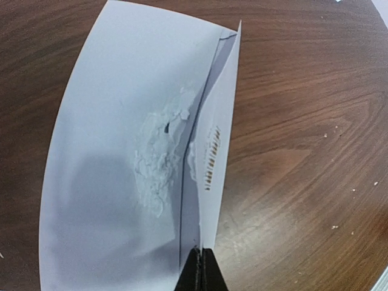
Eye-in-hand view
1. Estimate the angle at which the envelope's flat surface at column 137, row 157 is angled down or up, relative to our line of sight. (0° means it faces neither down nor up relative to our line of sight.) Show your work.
Normal (right, down, forward): x=0.25, y=-0.11, z=-0.96
Result: up by 3°
